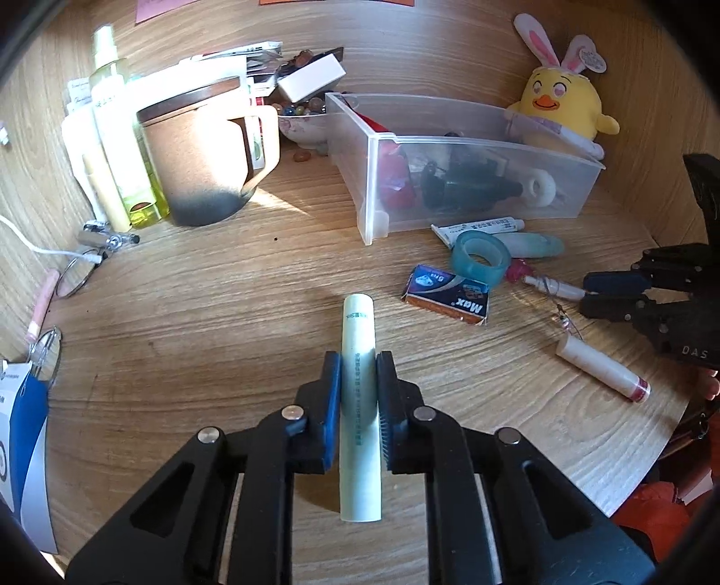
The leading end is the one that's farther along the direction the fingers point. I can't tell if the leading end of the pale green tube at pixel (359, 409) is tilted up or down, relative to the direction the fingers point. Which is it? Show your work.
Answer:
Ends: upper (357, 294); lower (361, 521)
Axis, lower to upper (right, down, forward): (-0.02, -0.79, 0.61)
Fingers: (-0.01, -0.27, 0.96)
Result: Up.
